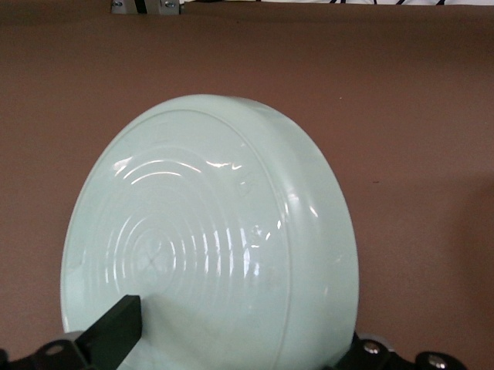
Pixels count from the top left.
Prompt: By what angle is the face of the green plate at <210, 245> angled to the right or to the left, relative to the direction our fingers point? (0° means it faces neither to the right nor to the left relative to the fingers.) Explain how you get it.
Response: Normal (right, down, forward): x=-0.51, y=-0.12, z=-0.85
Fingers: x=0.01, y=-0.08, z=1.00
Result: 31° to the left

